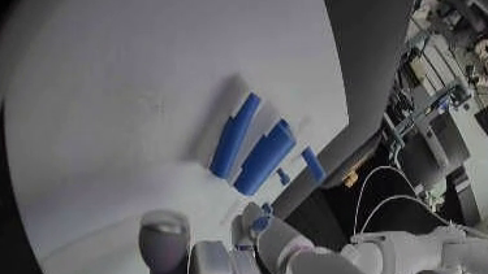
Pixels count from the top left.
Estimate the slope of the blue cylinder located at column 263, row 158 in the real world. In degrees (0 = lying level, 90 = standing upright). 0 degrees
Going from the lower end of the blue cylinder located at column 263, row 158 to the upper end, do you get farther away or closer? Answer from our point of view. closer
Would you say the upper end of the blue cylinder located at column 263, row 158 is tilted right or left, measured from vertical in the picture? right
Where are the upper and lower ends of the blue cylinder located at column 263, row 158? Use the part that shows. column 289, row 127 and column 239, row 191
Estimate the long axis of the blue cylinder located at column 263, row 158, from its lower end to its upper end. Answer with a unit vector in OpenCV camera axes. [0.62, -0.73, -0.30]
